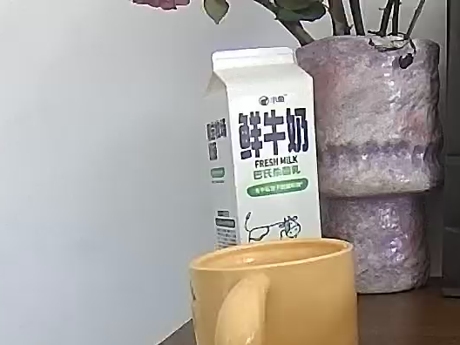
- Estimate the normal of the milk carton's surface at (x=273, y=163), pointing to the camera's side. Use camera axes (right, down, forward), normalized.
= x=0.29, y=-0.03, z=-0.96
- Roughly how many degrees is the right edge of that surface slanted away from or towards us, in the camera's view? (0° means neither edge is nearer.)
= 21° away from us.
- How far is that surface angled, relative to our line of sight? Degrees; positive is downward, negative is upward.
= -2
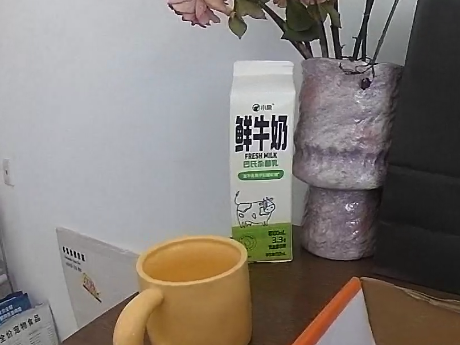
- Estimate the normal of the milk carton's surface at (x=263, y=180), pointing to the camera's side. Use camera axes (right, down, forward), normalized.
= x=-0.03, y=0.20, z=-0.98
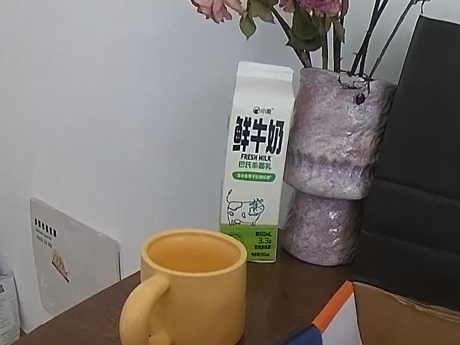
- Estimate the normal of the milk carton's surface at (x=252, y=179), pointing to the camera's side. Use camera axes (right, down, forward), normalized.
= x=0.04, y=0.22, z=-0.97
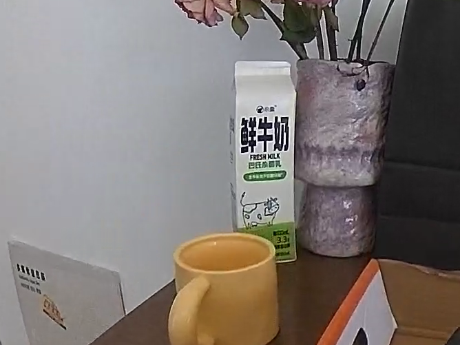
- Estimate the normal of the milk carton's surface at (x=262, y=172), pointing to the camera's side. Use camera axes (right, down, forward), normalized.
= x=0.09, y=0.19, z=-0.98
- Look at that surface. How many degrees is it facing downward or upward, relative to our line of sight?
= 11° downward.
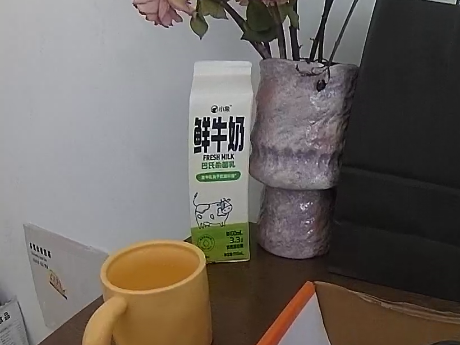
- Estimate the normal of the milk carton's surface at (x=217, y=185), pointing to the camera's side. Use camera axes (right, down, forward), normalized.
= x=0.06, y=0.23, z=-0.97
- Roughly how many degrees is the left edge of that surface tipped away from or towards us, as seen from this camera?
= 2° towards us.
